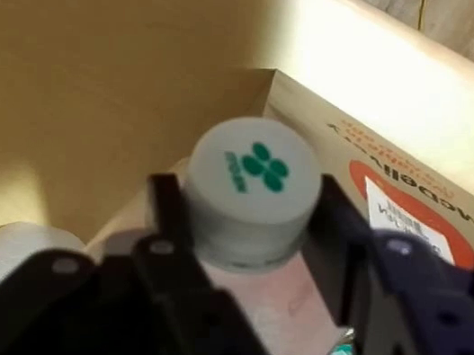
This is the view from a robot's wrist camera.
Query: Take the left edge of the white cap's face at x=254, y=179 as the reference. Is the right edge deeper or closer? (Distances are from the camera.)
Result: Deeper.
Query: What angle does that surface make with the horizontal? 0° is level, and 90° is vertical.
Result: 54 deg.
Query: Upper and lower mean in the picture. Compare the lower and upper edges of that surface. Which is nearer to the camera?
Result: The lower edge.
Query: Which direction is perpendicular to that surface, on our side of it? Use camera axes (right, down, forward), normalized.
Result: x=0.22, y=-0.59, z=-0.78
